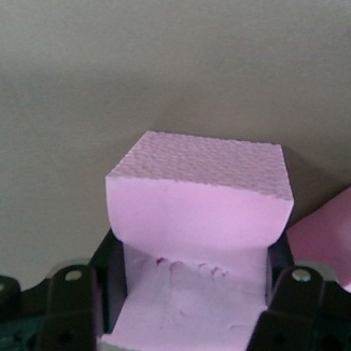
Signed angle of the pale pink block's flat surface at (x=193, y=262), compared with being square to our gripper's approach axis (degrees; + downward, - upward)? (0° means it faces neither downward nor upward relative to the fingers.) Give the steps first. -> Normal (right, down, forward): [-0.15, 0.38, -0.91]
Fingers: [0.11, -0.27, 0.96]
Result: 7
